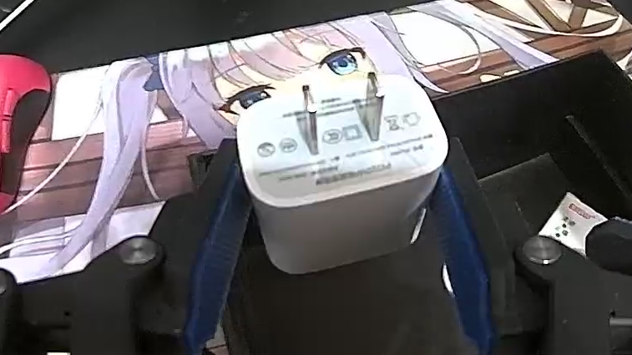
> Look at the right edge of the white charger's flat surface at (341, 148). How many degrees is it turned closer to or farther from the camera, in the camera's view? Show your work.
Normal (right, down, forward): [0.03, -0.39, -0.92]
Result: farther by 4 degrees
